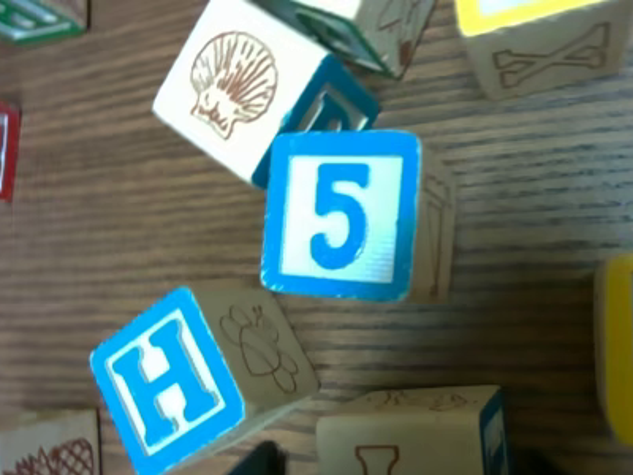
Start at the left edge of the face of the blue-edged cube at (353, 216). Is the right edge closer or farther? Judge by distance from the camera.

closer

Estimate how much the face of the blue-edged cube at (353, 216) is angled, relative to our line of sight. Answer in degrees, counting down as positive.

-10

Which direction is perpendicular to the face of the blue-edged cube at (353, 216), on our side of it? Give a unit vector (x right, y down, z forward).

x=-0.42, y=-0.11, z=-0.90

